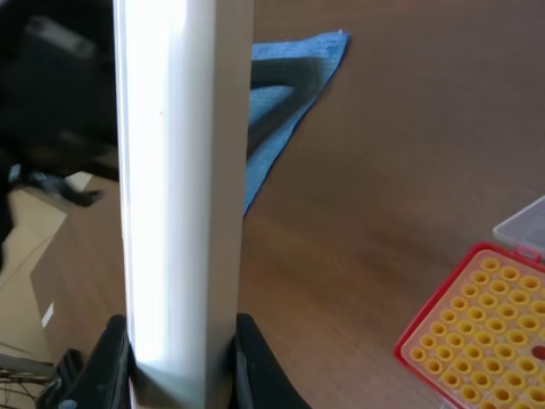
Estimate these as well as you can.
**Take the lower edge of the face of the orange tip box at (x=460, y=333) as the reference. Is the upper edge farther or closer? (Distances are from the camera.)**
farther

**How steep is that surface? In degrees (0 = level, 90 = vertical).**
7 degrees

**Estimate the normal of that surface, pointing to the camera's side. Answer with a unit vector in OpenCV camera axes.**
x=-0.45, y=-0.44, z=-0.78

